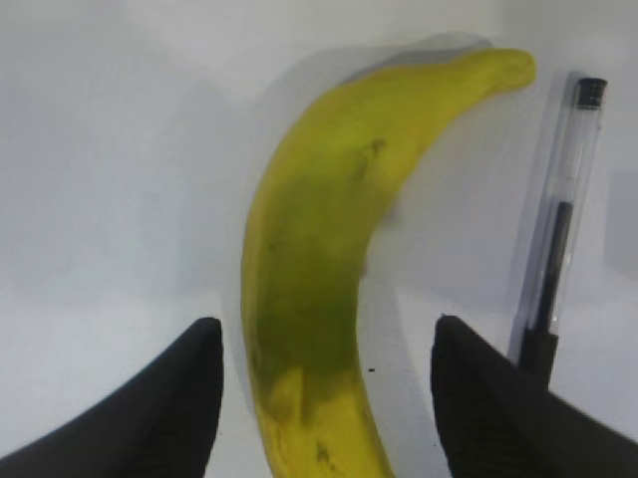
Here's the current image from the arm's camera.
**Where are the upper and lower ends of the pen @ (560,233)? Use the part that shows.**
(589,78) and (532,383)

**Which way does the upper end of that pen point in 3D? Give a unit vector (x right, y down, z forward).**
(0.15, -0.98, -0.08)

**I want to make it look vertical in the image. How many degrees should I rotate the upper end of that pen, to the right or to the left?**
turn it to the left by 10 degrees

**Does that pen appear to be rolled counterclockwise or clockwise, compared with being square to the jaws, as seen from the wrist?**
clockwise

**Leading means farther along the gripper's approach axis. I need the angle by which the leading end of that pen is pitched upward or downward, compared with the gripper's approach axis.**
upward by 72 degrees

